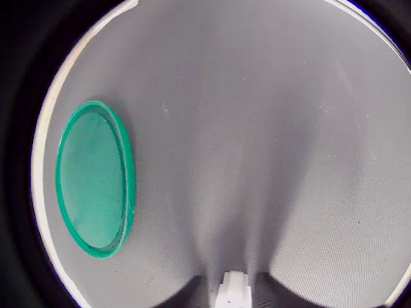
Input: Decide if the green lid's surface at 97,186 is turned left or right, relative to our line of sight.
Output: left
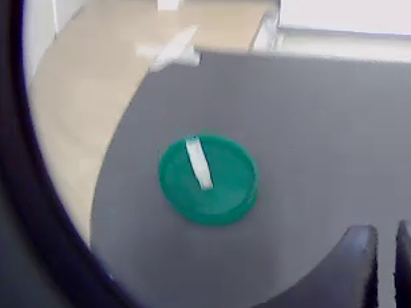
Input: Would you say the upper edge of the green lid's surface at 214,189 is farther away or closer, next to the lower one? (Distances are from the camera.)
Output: farther away
